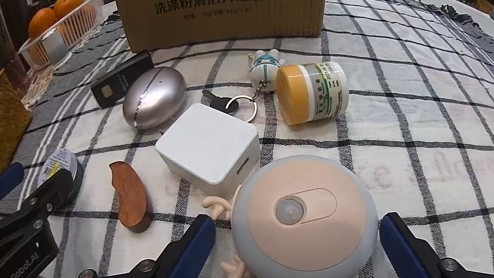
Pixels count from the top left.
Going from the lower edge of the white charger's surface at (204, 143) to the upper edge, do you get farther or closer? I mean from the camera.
farther
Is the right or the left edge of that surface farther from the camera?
the left edge
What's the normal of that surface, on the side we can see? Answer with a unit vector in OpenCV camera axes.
(-0.12, -0.61, -0.78)
